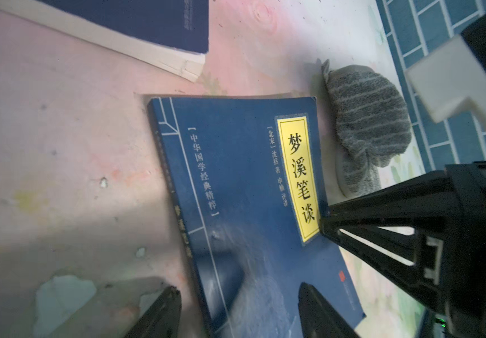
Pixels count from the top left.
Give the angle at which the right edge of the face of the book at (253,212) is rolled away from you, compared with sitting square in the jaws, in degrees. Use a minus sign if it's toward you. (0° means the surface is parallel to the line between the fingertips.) 34
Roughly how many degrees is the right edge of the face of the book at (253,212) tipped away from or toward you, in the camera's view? 39° away from me
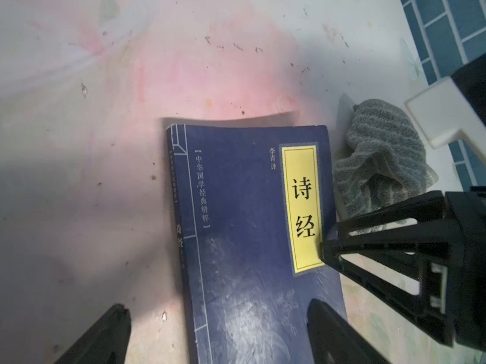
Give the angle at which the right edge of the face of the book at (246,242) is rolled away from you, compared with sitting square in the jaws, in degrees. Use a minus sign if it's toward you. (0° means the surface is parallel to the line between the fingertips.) 25
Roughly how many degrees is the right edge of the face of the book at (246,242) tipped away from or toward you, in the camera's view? 33° away from me
